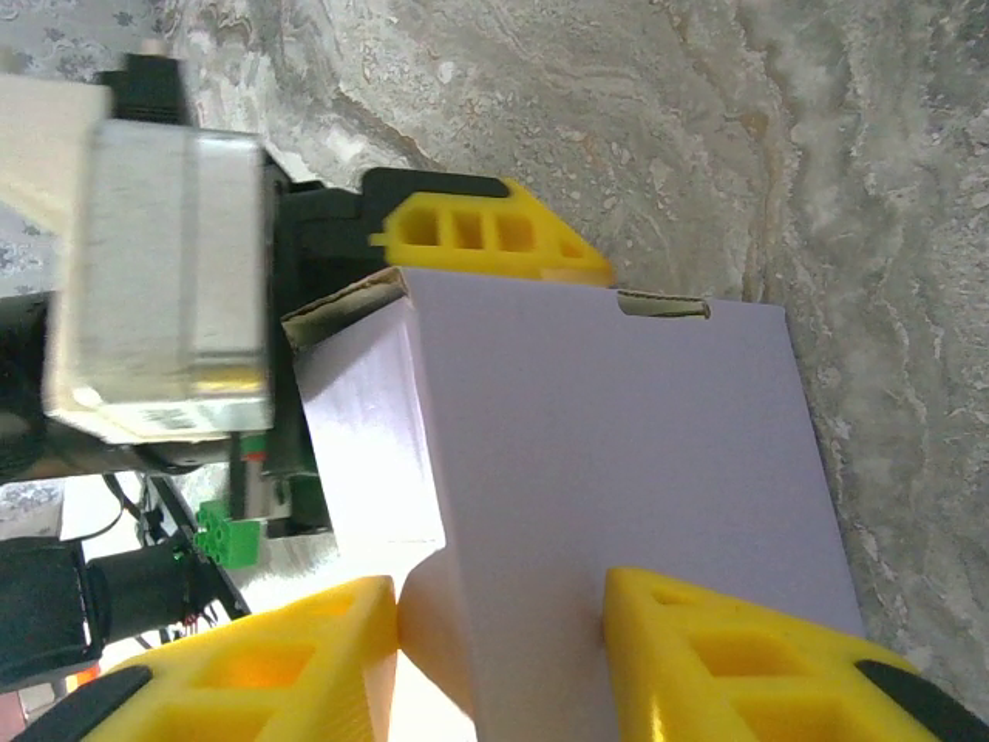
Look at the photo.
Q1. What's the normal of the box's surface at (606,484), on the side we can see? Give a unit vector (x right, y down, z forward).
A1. [0.65, -0.24, -0.72]

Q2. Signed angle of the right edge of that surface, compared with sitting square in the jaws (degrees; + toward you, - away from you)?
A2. -42

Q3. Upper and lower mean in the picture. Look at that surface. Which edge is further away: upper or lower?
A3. Upper

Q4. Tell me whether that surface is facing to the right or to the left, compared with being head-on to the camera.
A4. Right

